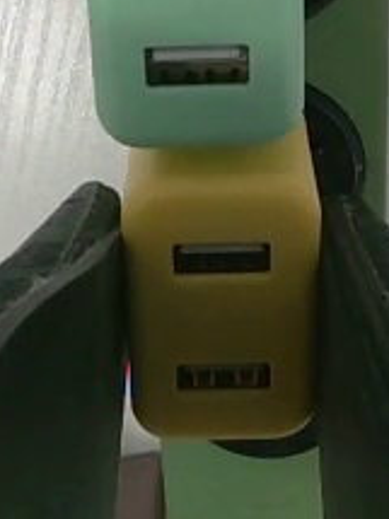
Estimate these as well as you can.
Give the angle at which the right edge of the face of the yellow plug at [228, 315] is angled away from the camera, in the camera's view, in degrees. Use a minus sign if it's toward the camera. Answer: 0
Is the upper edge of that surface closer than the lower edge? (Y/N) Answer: Y
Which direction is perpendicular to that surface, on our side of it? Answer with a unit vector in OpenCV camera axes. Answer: [-0.03, 0.46, -0.89]
